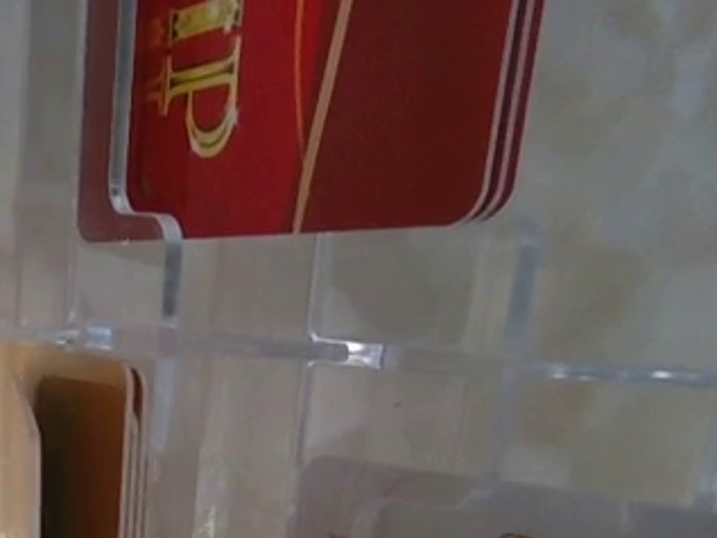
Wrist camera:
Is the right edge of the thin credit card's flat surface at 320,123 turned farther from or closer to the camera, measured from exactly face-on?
closer
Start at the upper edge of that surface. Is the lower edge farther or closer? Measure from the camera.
closer
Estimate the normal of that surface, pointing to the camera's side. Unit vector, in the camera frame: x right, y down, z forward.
(-0.56, -0.10, -0.82)
